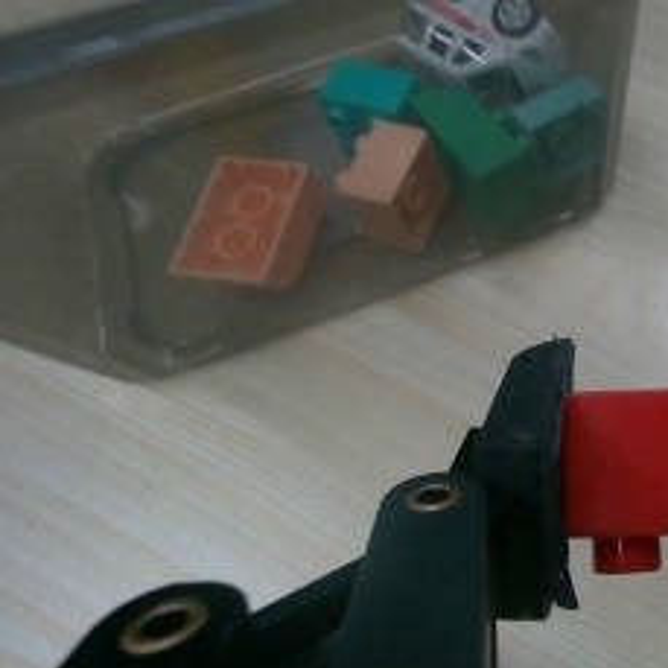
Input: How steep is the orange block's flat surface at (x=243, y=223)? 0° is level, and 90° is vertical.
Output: 83°
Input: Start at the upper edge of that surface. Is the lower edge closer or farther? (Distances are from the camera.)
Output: farther
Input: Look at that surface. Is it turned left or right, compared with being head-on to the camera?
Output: right
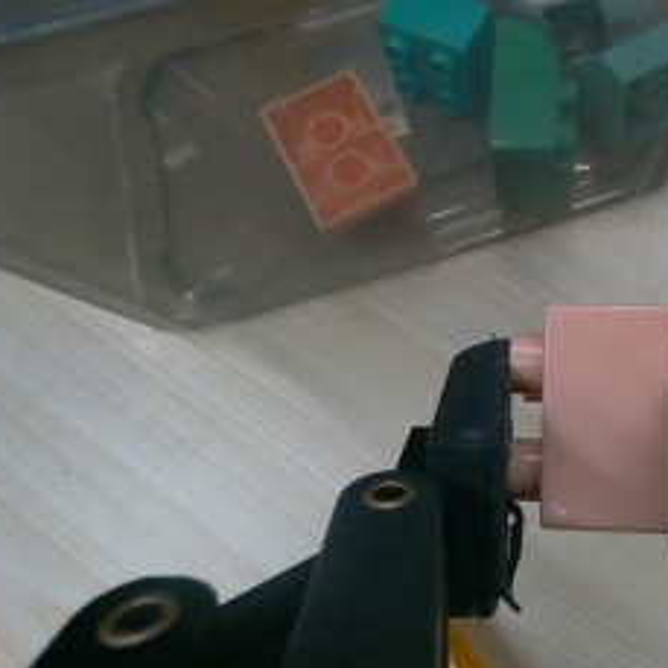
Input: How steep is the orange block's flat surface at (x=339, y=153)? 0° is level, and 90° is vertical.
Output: 82°
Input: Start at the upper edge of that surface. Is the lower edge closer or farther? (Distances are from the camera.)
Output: farther
